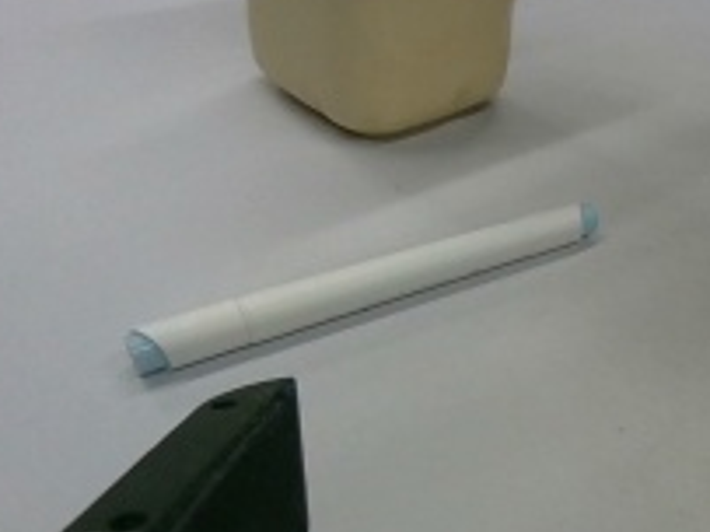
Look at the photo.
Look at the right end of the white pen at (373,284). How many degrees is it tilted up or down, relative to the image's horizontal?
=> up by 16 degrees
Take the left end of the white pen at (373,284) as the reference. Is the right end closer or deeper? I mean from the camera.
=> deeper
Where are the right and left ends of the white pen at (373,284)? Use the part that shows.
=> (596,218) and (130,356)
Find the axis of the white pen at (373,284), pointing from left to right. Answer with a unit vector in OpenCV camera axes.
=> [0.91, -0.27, 0.33]
